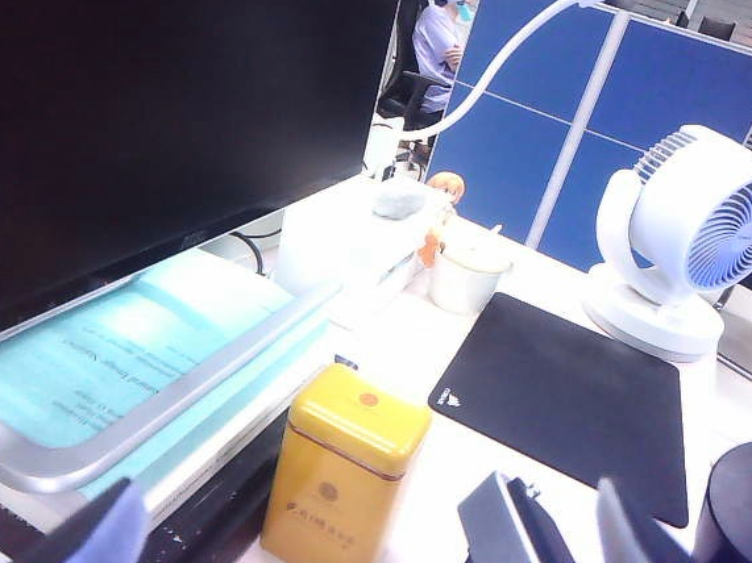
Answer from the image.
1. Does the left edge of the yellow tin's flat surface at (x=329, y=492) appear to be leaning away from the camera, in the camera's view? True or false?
true
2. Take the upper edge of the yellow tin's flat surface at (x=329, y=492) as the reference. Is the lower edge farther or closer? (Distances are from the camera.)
farther
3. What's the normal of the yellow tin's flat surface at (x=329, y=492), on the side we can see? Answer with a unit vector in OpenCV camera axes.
[-0.41, 0.35, -0.84]
